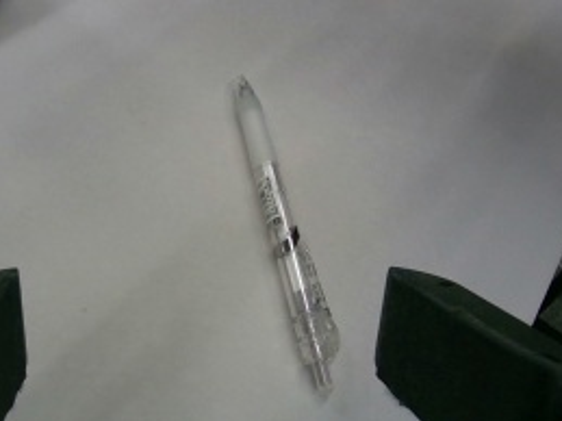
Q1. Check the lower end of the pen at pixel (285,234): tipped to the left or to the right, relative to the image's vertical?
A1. right

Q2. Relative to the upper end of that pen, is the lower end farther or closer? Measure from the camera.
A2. closer

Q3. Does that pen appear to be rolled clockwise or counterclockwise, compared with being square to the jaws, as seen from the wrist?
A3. CCW

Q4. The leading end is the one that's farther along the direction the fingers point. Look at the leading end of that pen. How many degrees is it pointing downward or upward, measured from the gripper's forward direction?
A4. 49° up

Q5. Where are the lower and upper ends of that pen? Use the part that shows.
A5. (333,392) and (237,78)

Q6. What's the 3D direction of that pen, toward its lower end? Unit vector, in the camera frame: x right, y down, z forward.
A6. x=0.27, y=0.86, z=-0.43

